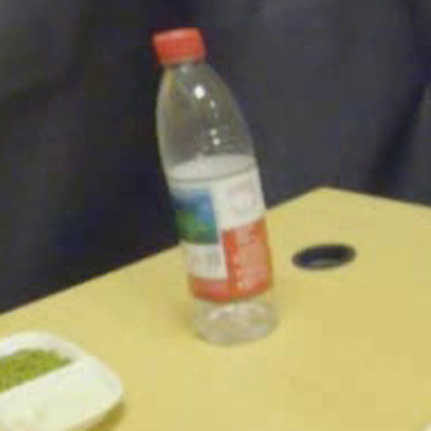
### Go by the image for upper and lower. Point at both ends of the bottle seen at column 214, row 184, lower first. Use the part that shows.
column 239, row 343 and column 171, row 29

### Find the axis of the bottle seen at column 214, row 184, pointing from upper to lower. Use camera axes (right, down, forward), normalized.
[0.16, 0.98, 0.15]

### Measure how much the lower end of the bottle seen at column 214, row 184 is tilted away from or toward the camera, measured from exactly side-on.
6 deg away from the camera

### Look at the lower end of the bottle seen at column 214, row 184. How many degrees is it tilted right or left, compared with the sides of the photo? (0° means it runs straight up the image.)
12 deg right

